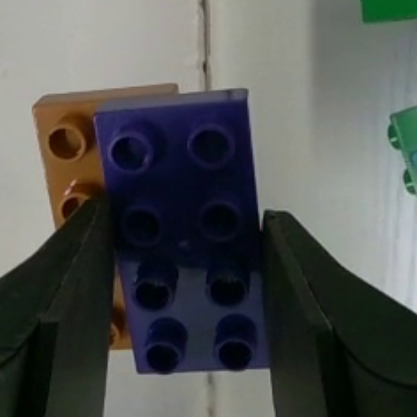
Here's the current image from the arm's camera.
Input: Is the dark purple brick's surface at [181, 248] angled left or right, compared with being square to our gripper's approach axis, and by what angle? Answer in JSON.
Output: {"direction": "left", "degrees": 8}
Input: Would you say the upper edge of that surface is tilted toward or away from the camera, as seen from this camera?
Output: Toward
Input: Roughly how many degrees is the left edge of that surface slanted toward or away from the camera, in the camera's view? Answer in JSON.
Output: {"direction": "away", "degrees": 8}
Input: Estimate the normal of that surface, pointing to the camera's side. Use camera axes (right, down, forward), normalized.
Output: [-0.09, 0.38, -0.92]
